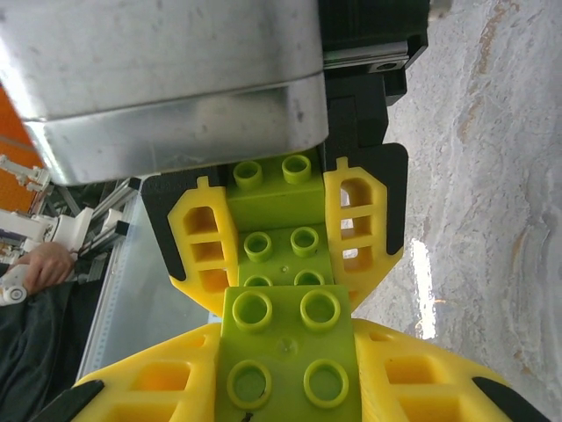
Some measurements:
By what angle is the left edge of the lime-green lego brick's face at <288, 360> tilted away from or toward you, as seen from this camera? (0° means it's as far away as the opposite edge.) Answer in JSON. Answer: {"direction": "away", "degrees": 2}
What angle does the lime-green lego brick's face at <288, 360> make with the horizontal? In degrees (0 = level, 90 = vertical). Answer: 44 deg
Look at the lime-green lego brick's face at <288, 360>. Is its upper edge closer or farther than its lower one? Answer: Farther
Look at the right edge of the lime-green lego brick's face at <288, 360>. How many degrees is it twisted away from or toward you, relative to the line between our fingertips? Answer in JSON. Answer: {"direction": "toward", "degrees": 2}
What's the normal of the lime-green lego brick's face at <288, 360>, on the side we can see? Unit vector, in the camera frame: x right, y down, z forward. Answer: x=-0.06, y=-0.61, z=-0.79
